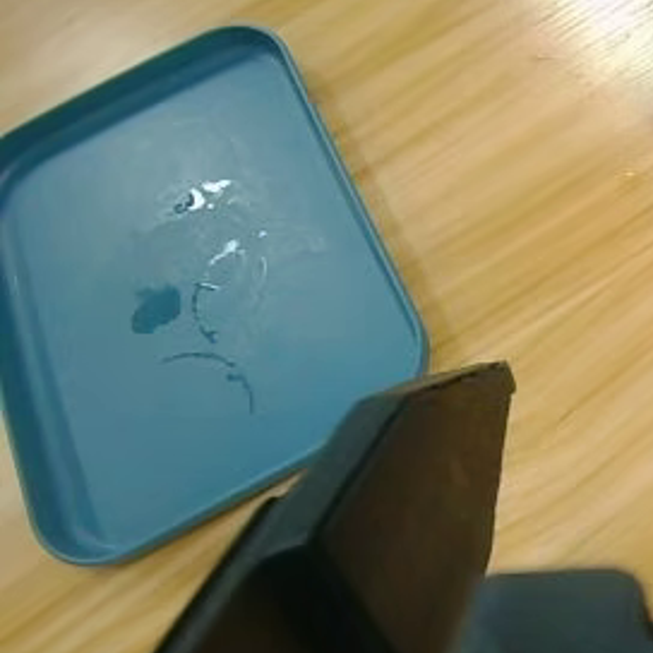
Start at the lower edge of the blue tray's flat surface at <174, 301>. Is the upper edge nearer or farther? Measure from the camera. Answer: Farther.
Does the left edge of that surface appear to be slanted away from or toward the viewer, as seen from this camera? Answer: Away.
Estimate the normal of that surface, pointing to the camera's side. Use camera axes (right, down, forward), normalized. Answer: (-0.51, -0.39, -0.77)
